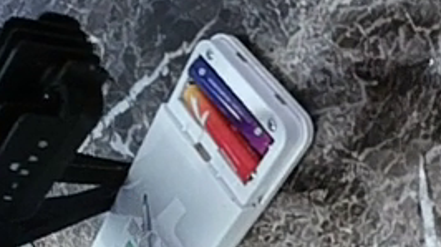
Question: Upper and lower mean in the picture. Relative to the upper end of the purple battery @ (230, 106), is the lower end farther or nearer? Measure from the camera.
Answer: Nearer

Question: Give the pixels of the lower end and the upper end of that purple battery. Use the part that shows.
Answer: (268, 151) and (192, 62)

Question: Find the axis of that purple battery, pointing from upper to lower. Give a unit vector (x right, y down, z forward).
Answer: [0.58, 0.70, -0.43]

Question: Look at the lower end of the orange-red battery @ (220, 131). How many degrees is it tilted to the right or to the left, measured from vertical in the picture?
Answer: Right by 39 degrees

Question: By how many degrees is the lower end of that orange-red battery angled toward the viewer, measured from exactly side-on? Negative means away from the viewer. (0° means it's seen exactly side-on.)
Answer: 31

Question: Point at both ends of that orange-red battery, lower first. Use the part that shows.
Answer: (256, 175) and (184, 87)

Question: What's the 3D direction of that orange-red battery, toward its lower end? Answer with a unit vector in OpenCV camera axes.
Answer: [0.55, 0.66, -0.52]

